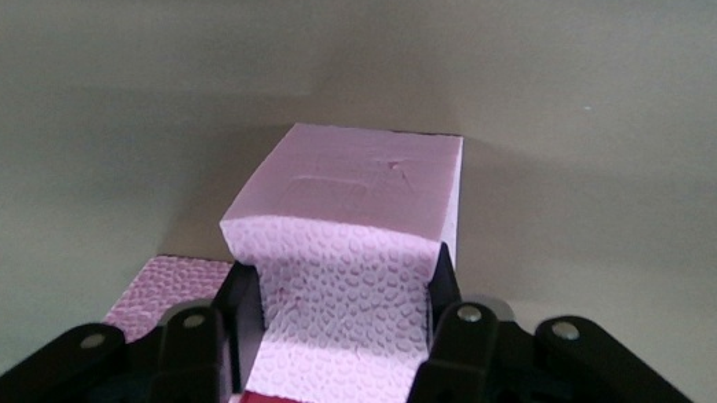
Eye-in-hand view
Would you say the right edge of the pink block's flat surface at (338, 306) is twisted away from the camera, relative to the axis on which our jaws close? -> no
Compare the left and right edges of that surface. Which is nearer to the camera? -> the right edge
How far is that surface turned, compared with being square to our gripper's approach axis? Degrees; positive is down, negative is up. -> 10
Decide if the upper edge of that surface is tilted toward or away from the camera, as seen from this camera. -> toward the camera
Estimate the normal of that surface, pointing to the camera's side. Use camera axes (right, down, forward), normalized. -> (-0.22, 0.49, -0.84)
